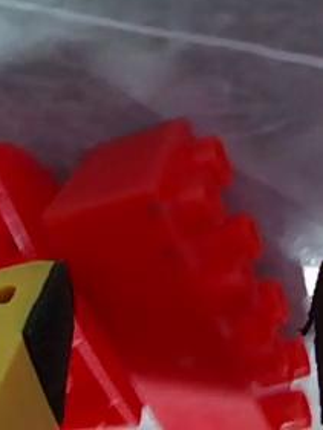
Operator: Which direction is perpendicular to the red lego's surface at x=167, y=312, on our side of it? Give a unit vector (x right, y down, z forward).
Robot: (-0.15, 0.46, -0.88)
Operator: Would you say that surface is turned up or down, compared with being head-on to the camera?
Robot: Down.
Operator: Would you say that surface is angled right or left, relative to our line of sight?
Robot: Left.
